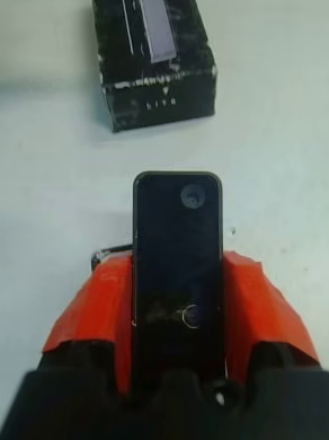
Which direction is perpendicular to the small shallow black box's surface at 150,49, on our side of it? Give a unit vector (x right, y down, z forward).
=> x=-0.11, y=-0.53, z=-0.84
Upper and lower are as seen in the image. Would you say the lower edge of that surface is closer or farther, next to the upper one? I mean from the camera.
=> Closer.
